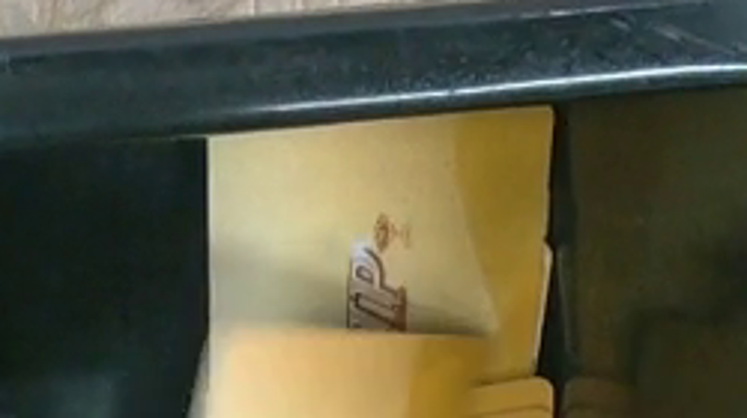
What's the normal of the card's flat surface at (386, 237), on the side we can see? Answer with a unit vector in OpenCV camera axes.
x=0.25, y=0.14, z=-0.96

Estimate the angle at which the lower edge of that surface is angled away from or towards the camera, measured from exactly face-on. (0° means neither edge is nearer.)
10 deg away from the camera

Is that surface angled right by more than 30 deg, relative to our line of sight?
no

